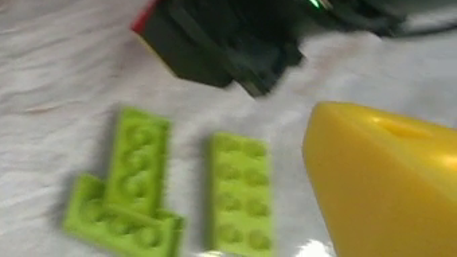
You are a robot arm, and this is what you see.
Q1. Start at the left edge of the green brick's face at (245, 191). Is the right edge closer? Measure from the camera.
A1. No

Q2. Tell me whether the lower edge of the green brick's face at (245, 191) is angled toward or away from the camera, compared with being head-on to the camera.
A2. Toward the camera

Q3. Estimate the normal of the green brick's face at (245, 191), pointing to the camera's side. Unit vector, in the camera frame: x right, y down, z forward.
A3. x=0.37, y=-0.29, z=-0.88

